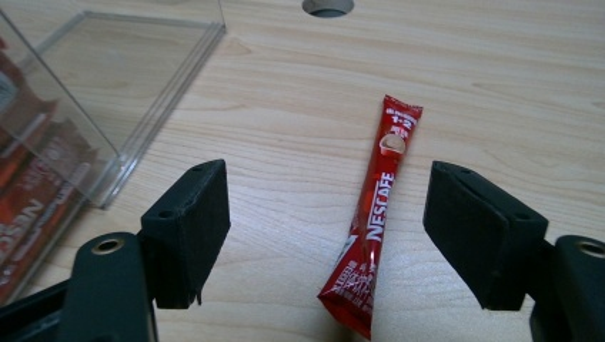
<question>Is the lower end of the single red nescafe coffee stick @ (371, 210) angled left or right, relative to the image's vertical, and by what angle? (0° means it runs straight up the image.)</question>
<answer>left by 16°</answer>
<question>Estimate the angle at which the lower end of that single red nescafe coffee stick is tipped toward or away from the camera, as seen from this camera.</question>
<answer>toward by 38°</answer>
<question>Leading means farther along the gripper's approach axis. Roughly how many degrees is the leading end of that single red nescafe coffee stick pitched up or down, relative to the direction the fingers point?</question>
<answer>up by 34°</answer>
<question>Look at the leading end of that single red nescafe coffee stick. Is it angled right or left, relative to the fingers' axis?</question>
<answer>right</answer>
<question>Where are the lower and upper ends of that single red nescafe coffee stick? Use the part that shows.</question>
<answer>(338, 327) and (402, 98)</answer>
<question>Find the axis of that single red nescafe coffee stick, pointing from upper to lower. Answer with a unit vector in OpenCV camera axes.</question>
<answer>x=-0.35, y=0.74, z=-0.57</answer>
